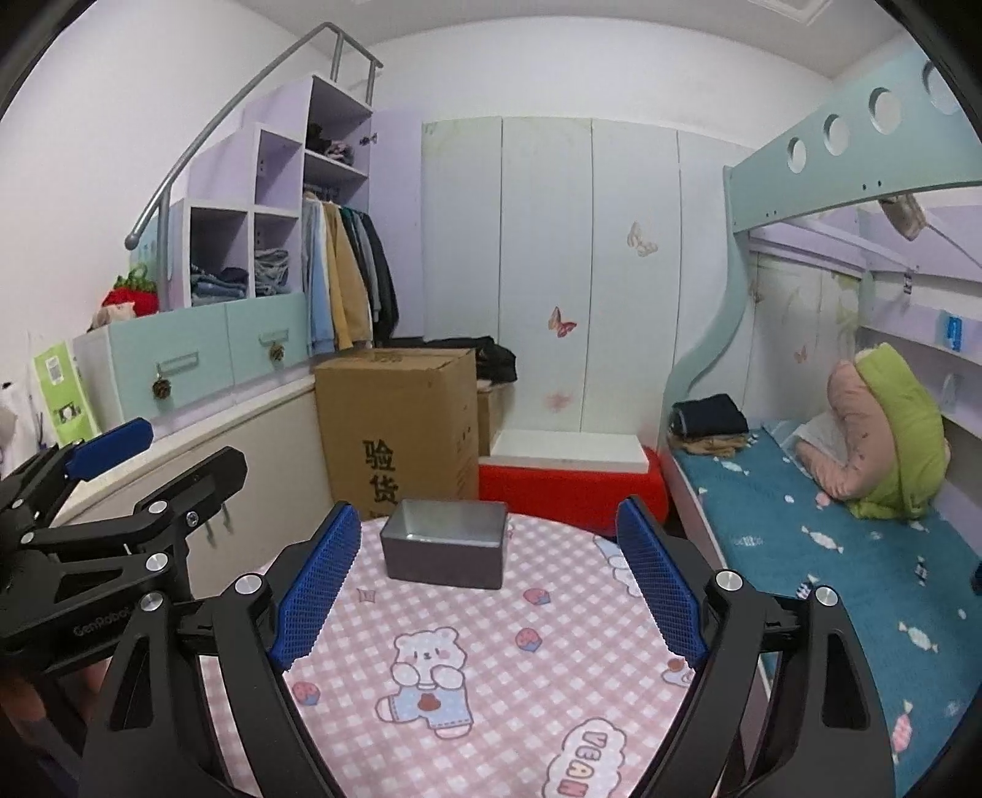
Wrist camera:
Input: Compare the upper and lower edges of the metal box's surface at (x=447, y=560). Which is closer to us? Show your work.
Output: Normal (right, down, forward): [-0.09, 0.26, -0.96]
Result: Upper
